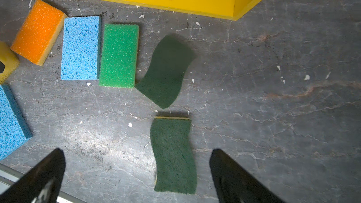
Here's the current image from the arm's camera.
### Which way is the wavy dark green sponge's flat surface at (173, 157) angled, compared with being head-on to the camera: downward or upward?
down

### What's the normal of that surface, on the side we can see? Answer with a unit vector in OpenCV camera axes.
(0.16, 0.08, -0.98)

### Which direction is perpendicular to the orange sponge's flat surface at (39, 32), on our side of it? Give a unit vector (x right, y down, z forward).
(0.18, 0.08, -0.98)

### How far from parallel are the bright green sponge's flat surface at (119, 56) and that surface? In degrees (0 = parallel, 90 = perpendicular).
2°

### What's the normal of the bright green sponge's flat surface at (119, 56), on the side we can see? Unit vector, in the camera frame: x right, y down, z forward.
(0.15, 0.07, -0.99)

